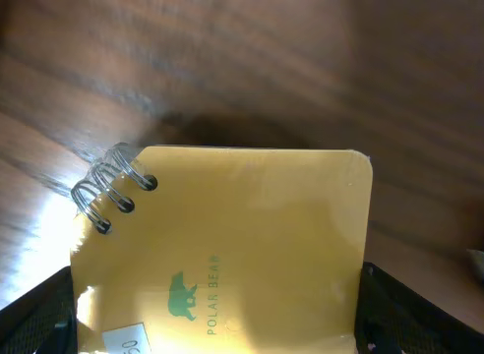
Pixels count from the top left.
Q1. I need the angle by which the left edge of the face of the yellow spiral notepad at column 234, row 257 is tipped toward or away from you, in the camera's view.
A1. 8° toward me.

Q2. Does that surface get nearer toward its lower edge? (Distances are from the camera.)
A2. No.

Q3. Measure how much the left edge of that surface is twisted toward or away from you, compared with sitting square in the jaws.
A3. 4° toward me.

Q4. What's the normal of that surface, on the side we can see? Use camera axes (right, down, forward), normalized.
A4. (0.15, 0.10, -0.98)

